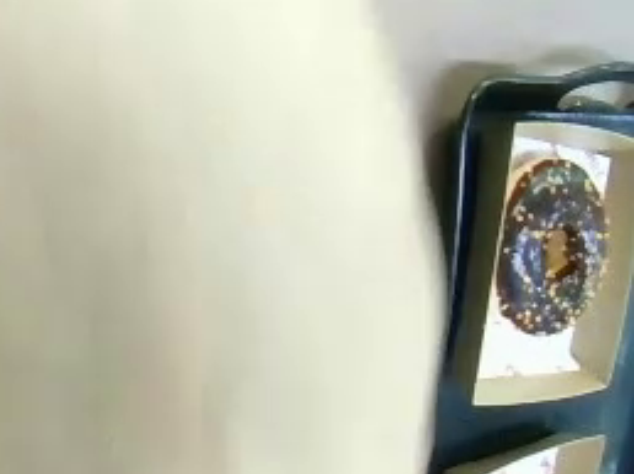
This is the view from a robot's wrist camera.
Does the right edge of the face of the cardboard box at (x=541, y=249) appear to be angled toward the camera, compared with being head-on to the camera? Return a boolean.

False

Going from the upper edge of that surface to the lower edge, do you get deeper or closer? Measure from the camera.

Deeper.

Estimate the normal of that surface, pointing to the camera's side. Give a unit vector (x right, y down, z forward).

x=0.58, y=0.17, z=-0.80

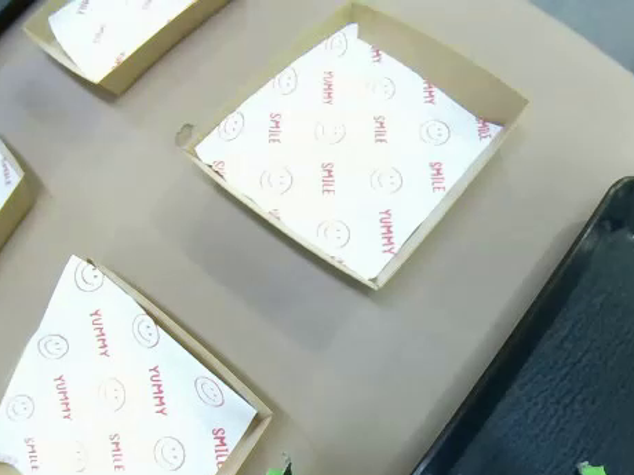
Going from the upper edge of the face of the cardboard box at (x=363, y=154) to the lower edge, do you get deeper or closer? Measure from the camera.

Closer.

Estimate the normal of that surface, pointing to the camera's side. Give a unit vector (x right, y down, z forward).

x=-0.09, y=-0.36, z=-0.93

